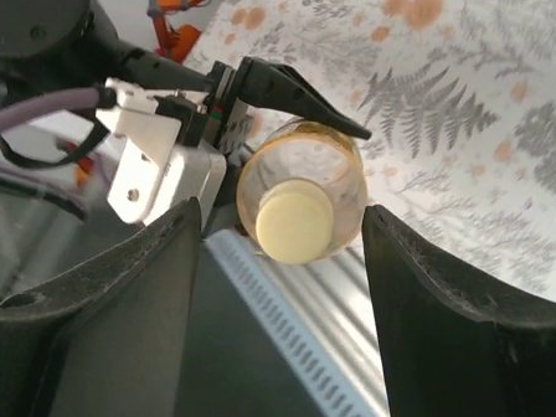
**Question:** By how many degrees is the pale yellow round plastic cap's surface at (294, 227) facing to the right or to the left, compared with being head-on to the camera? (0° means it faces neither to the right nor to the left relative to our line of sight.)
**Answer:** To the left by 6 deg.

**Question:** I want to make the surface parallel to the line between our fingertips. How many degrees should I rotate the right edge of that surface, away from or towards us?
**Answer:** Turn it away from us by 7 deg.

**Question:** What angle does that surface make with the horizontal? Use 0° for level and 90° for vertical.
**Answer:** 40 deg.

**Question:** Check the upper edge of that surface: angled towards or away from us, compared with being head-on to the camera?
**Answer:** Towards us.

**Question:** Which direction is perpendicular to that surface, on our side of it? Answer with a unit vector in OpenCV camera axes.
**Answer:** x=-0.14, y=0.18, z=-0.97

